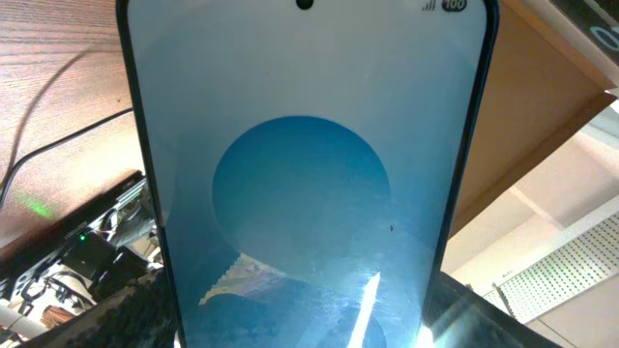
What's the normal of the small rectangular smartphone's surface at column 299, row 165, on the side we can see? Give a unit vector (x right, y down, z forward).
x=-0.01, y=0.40, z=-0.92
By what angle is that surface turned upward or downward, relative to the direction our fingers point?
3° up
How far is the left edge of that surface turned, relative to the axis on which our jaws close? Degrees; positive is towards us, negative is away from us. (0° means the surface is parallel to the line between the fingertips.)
0
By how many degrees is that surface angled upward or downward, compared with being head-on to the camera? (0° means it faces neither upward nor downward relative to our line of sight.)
22° down
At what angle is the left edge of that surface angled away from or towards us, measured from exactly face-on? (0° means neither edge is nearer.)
2° away
